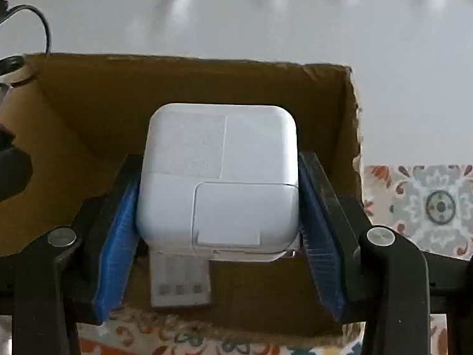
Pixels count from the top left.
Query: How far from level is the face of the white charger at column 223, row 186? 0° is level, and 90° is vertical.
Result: 10°
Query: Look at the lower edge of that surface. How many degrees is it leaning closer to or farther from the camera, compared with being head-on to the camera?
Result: Closer by 18°
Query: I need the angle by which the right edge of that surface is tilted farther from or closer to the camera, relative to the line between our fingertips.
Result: Closer by 1°
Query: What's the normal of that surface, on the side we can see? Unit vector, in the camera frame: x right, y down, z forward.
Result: (0.03, -0.33, -0.94)
